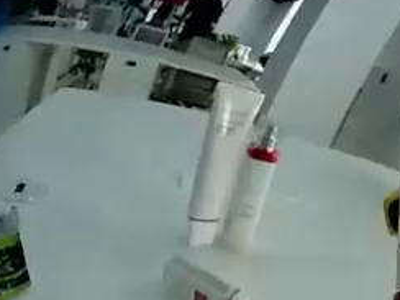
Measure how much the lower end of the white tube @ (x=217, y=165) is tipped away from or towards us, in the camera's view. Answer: 17 degrees away
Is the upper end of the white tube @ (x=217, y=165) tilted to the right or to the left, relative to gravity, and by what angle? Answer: 2 degrees left
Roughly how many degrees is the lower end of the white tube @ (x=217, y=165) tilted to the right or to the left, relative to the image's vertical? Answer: 15 degrees left
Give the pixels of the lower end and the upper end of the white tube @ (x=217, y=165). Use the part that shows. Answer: (x=200, y=246) and (x=244, y=87)
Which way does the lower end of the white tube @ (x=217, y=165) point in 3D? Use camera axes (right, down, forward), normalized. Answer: [-0.23, 0.94, 0.26]
